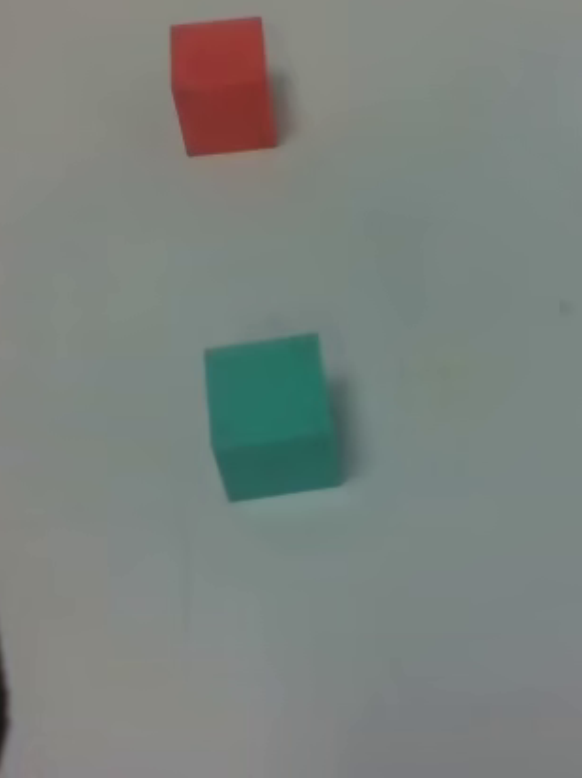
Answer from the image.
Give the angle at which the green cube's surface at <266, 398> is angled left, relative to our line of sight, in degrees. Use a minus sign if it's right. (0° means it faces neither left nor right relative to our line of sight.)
7
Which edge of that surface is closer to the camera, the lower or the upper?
lower
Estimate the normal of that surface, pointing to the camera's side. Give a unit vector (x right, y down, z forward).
[-0.08, -0.56, -0.82]
